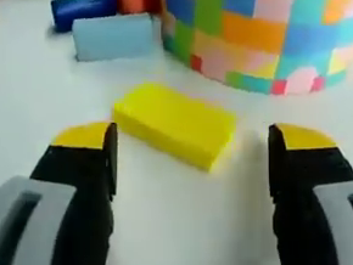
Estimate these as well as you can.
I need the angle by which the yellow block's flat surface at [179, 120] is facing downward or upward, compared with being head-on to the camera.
39° up
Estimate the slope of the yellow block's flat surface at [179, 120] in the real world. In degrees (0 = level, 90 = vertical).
2°
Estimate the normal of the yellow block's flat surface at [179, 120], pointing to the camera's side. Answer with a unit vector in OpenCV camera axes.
x=0.00, y=-0.60, z=-0.80
